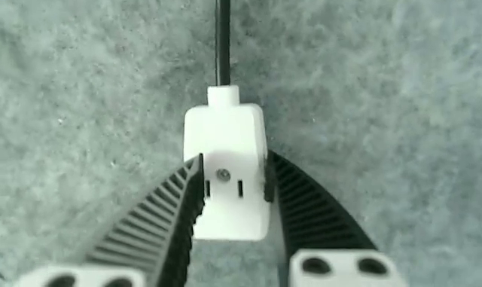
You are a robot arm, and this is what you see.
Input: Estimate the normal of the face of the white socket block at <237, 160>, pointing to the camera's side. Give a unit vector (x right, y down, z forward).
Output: (-0.18, 0.12, -0.98)
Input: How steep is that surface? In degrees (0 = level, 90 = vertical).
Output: 14 deg
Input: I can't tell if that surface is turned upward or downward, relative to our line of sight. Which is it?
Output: Downward
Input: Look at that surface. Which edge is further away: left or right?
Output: The left edge
